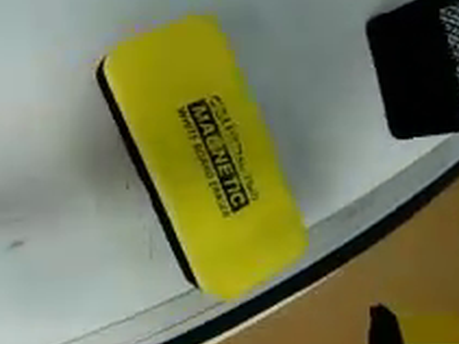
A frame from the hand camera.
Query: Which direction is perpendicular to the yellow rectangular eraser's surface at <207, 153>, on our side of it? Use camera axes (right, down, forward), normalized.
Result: x=0.39, y=0.01, z=-0.92
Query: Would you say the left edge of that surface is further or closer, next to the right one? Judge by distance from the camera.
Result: closer
